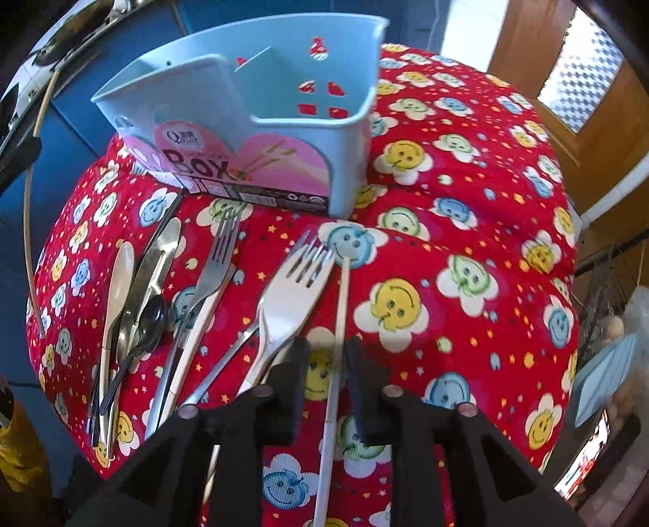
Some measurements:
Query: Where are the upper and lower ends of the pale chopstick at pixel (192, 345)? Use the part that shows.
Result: (232, 264) and (161, 427)
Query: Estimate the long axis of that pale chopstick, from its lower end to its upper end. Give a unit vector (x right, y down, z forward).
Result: (0.42, -0.86, 0.30)
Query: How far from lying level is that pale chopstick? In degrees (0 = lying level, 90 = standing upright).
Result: 1 deg
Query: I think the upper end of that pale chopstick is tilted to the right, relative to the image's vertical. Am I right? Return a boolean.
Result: True
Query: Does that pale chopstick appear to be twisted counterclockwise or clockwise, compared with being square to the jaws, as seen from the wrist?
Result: Clockwise
